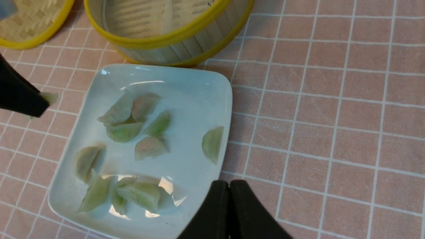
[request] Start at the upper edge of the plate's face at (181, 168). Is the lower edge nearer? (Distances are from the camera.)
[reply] Yes
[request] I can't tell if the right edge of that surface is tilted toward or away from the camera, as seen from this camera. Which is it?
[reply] Toward
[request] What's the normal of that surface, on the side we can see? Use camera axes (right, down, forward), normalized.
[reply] [-0.28, -0.35, -0.89]
